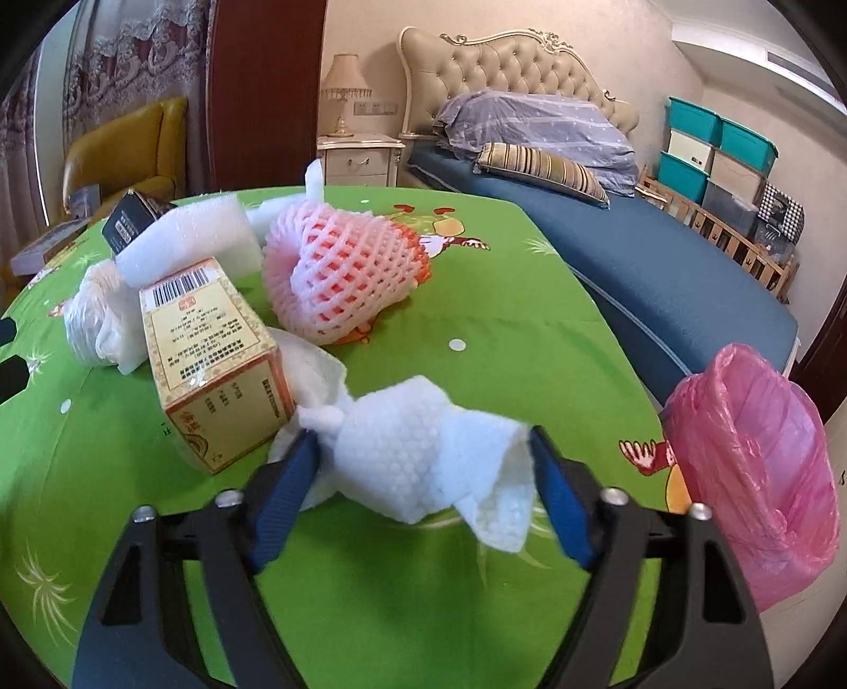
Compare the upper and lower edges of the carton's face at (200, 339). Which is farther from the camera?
Upper
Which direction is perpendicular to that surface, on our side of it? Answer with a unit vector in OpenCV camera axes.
[0.10, -0.72, -0.69]
